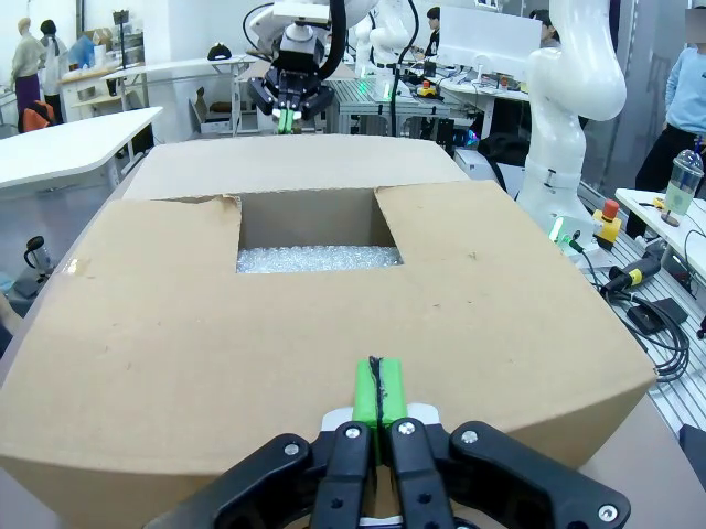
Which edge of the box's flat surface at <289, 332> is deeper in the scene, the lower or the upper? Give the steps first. Normal (right, down, forward): (0.05, -0.82, -0.56)
Result: Upper.
